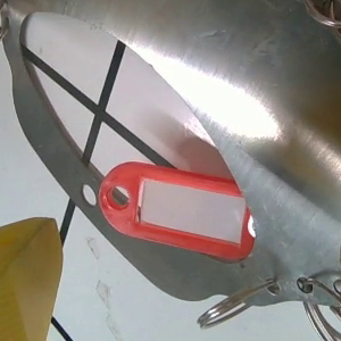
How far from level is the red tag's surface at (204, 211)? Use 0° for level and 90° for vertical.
15 degrees
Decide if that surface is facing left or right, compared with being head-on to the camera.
left
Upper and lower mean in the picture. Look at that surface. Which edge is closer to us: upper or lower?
upper
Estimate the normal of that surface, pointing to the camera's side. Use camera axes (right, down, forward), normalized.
x=-0.39, y=0.34, z=-0.86
